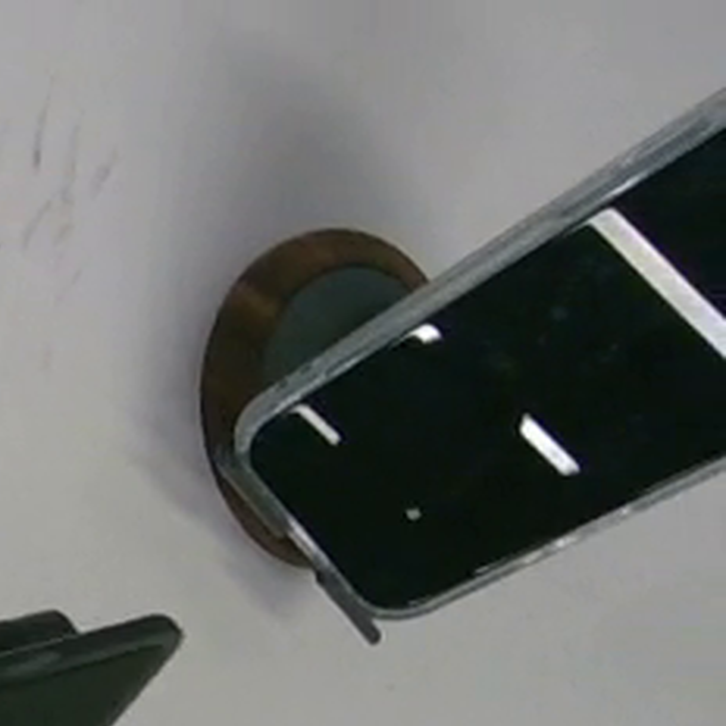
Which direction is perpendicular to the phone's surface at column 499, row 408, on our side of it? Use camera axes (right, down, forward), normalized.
[0.12, 0.42, -0.90]

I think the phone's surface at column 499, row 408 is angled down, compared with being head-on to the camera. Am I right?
yes

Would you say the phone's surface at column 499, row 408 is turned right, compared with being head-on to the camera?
yes

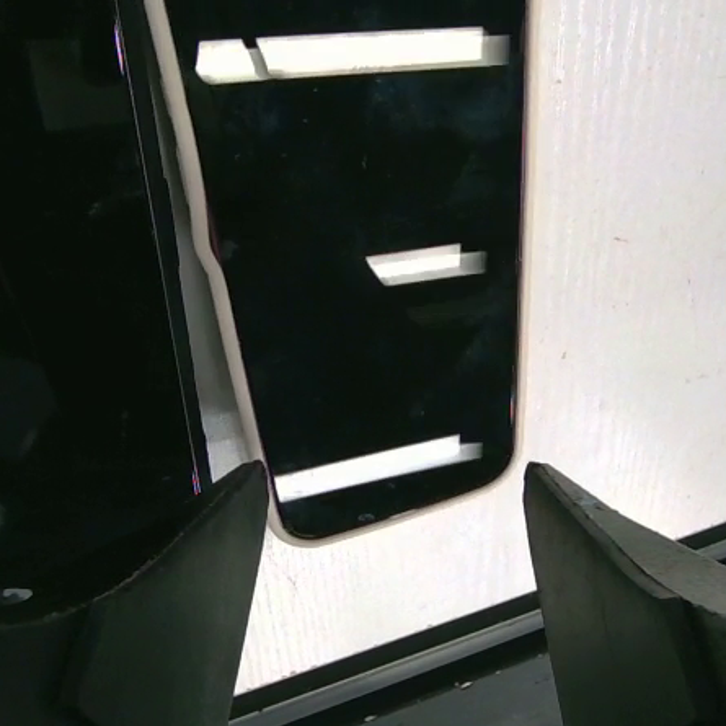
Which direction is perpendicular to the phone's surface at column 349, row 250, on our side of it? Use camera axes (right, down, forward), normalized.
[0.35, 0.44, -0.82]

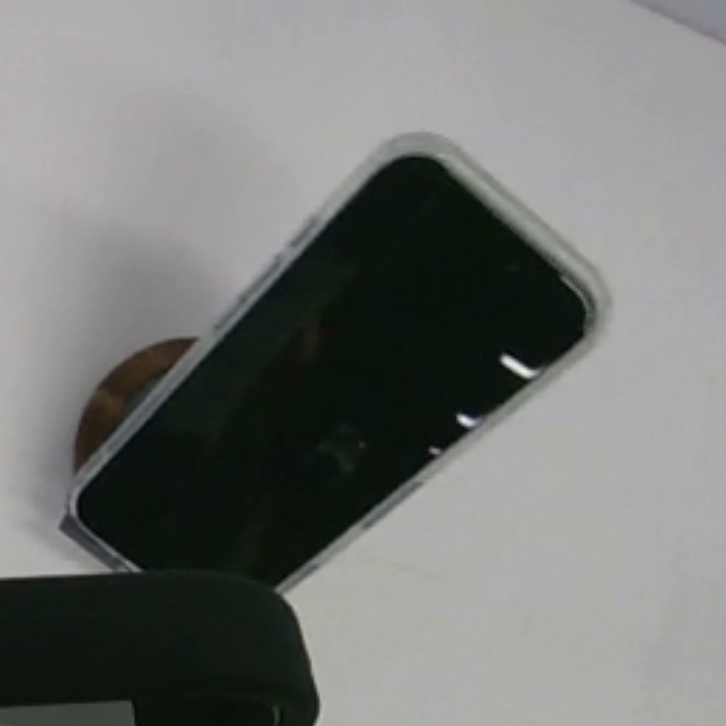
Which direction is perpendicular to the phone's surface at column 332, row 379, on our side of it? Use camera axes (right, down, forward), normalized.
[-0.03, 0.38, -0.92]

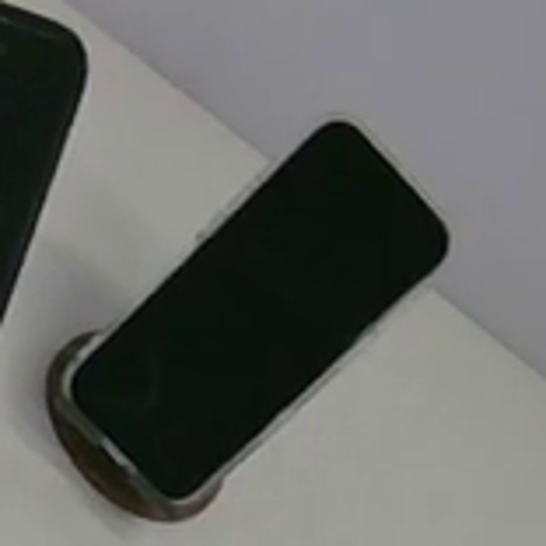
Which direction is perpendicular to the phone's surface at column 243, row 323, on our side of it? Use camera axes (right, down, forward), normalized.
[0.12, -0.07, -0.99]

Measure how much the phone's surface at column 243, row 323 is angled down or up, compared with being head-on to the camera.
2 deg up

